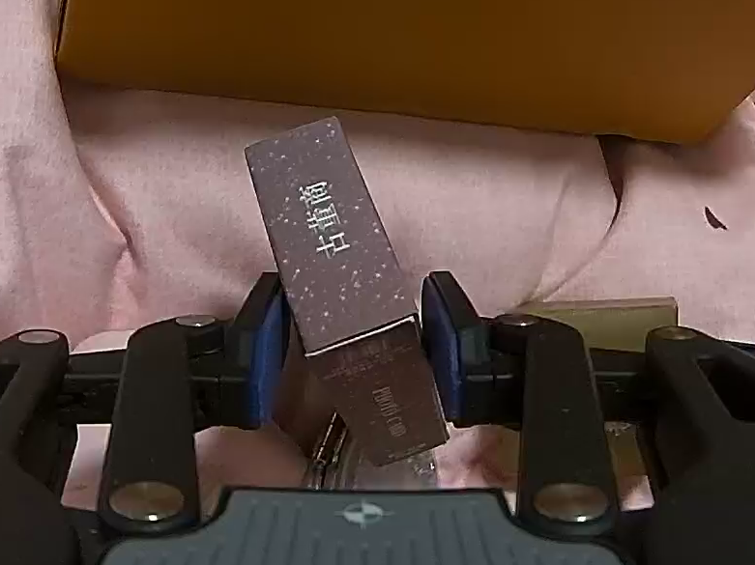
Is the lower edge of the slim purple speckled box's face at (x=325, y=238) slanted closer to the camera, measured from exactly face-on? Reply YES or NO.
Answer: YES
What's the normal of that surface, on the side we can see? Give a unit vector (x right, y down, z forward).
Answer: (-0.11, -0.52, -0.85)
